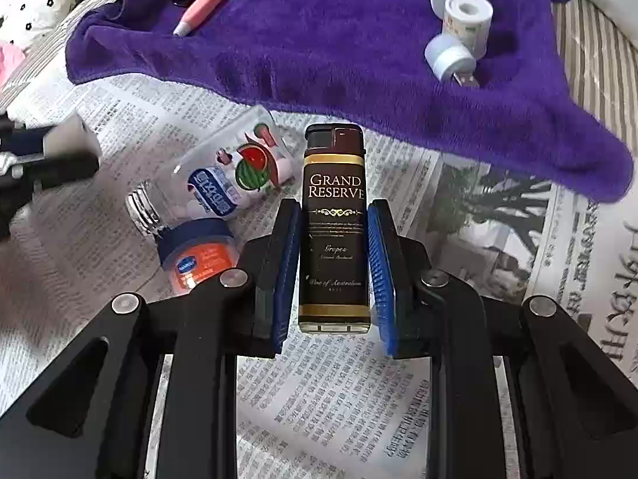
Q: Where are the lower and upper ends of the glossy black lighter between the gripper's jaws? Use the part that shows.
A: (335, 333) and (332, 123)
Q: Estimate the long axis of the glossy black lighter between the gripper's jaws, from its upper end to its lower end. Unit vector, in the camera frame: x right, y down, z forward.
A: (0.00, 0.96, -0.27)
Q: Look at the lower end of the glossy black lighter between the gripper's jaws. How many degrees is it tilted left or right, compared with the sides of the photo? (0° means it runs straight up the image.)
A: right by 1 deg
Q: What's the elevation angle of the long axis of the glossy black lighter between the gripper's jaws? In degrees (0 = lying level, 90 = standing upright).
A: 3 deg
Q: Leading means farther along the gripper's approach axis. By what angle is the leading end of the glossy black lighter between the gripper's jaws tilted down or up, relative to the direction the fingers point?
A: up by 40 deg
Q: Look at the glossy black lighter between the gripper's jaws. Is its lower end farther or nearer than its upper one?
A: nearer
